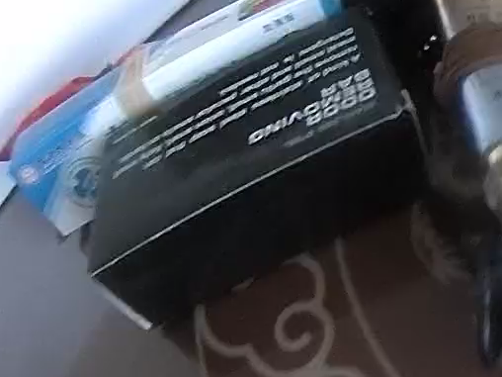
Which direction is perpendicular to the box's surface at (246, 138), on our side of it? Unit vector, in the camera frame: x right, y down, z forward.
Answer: (-0.49, -0.62, -0.61)
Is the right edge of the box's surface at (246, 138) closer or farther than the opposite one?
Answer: closer
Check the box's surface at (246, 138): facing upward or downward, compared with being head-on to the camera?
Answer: upward
